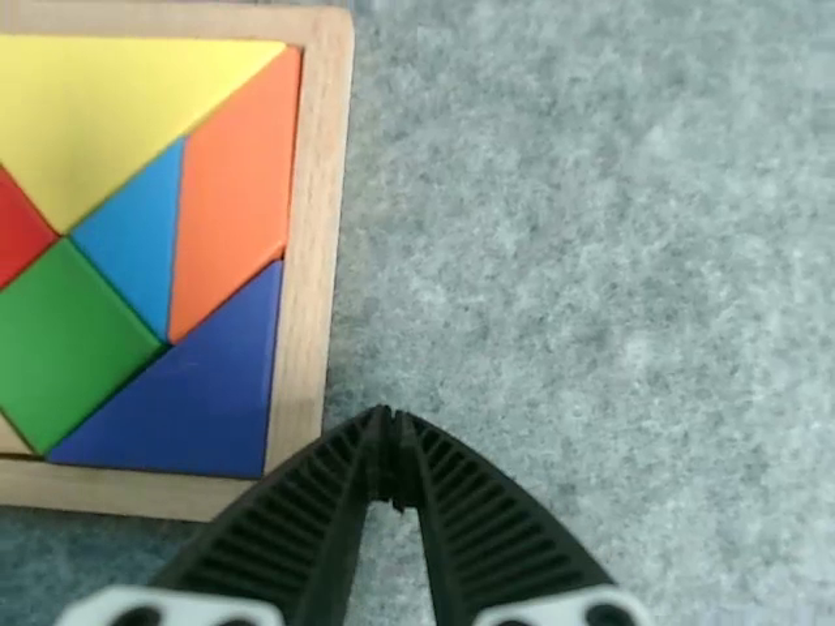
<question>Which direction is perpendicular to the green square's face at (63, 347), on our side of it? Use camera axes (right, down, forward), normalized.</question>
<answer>(-0.07, -0.13, -0.99)</answer>
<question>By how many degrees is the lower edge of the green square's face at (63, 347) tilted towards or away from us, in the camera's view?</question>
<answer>5° towards</answer>
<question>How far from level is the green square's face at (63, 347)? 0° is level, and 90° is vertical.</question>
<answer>4°</answer>
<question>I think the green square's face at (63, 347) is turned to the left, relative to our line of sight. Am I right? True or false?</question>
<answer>true</answer>
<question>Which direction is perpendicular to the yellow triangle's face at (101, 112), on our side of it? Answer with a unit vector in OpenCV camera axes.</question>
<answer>(-0.05, -0.16, -0.99)</answer>
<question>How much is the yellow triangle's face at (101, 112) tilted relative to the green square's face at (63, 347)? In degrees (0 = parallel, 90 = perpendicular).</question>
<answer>2°</answer>
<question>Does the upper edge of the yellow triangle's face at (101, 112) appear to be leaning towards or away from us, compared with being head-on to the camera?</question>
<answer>away</answer>
